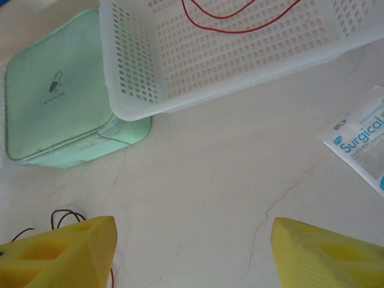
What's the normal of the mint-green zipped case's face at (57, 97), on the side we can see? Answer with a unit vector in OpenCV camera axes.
(-0.36, -0.18, -0.91)

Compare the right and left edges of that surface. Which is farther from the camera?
The left edge

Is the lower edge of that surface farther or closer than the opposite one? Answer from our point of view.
Closer

